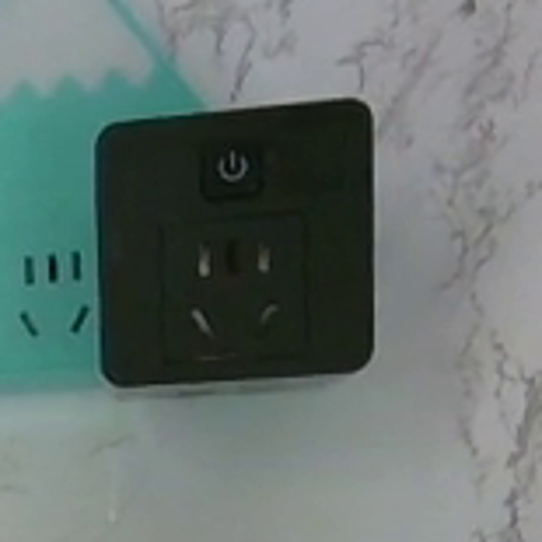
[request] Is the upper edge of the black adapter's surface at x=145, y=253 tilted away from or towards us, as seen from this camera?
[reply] Away from us.
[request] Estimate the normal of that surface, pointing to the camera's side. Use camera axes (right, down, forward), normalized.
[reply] x=0.11, y=-0.14, z=-0.98
